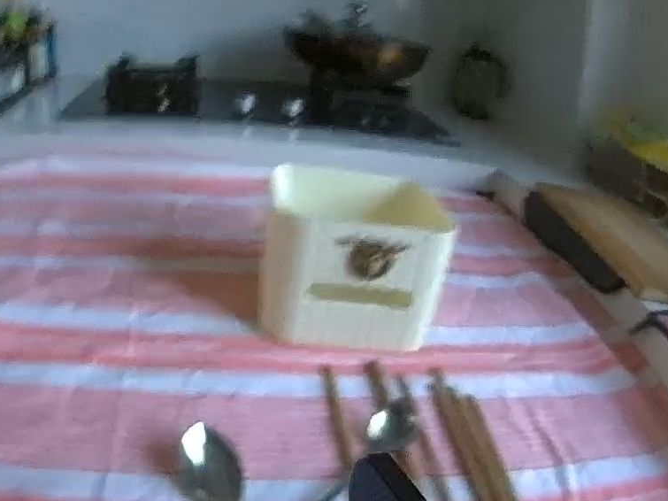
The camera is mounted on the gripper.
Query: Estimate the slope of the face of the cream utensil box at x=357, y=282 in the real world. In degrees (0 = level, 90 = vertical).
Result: 90°.
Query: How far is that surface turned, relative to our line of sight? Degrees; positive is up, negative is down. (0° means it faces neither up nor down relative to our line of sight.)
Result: -31
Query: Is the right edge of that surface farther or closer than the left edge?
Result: Farther.
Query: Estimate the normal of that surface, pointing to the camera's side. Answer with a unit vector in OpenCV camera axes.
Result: x=0.14, y=0.46, z=-0.88
